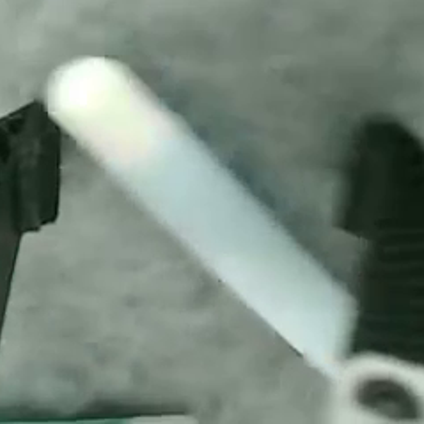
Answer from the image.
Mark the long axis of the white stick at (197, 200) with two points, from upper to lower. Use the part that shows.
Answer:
(62, 63) and (350, 355)
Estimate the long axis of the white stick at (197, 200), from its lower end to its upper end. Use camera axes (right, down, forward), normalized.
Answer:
(-0.60, -0.59, -0.54)
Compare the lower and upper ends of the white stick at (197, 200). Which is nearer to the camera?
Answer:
upper
